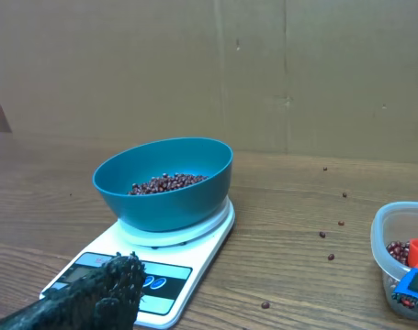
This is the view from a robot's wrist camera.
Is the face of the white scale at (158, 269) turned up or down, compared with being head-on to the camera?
up
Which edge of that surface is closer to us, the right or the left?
the right edge
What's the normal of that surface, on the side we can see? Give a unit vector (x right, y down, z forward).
[-0.17, -0.86, -0.48]
